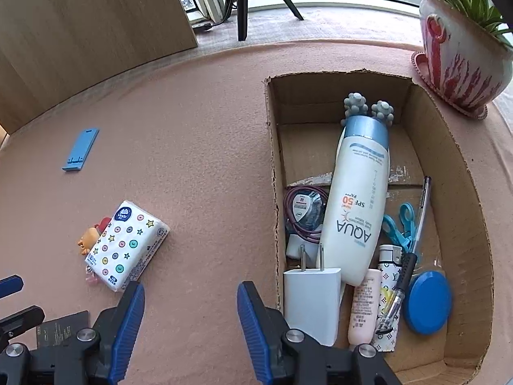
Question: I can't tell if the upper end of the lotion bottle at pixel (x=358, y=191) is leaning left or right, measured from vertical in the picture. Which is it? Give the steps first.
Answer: Ends: upper (x=364, y=98); lower (x=338, y=281)
Result: Right.

